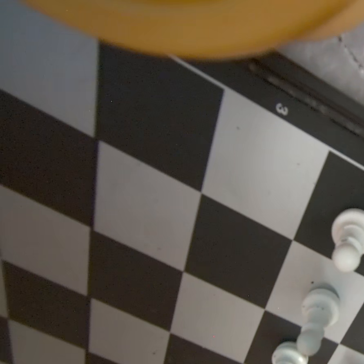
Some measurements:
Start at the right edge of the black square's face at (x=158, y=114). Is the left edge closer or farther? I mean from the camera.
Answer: Farther
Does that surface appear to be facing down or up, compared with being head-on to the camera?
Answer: Down
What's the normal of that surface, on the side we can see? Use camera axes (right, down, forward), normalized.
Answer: [-0.60, 0.28, -0.75]
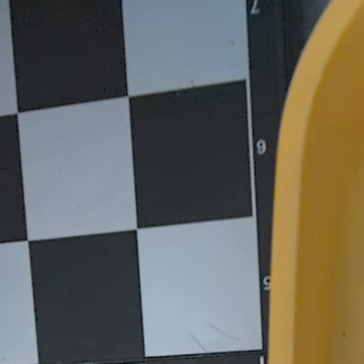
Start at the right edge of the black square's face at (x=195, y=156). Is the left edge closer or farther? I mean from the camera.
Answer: Farther
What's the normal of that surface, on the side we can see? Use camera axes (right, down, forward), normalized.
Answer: [-0.28, -0.25, -0.93]
